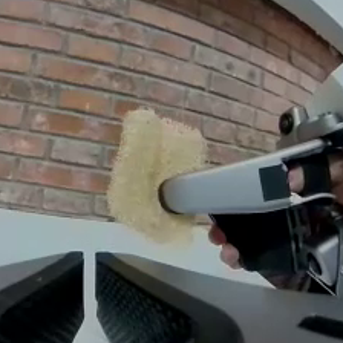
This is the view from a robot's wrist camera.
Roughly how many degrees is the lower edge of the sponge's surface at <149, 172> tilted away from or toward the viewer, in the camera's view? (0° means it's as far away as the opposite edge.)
4 deg toward
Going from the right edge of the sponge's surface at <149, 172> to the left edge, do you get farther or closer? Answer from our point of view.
closer
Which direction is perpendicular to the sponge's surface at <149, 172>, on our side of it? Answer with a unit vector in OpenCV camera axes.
x=0.43, y=-0.07, z=-0.90
